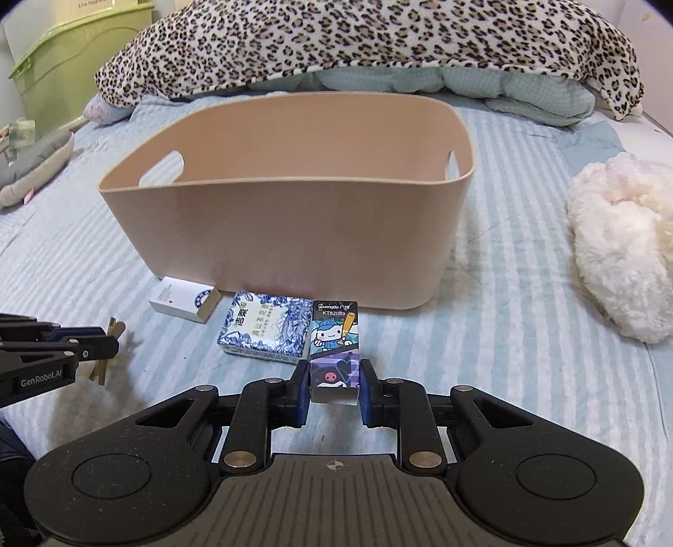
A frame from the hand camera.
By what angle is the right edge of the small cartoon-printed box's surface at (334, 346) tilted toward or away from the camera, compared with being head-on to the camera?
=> away from the camera by 2°
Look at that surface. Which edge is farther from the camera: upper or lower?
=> the upper edge
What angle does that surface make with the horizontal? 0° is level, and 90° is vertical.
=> 5°
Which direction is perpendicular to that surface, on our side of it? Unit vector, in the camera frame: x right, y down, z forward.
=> (0.03, -0.70, -0.72)
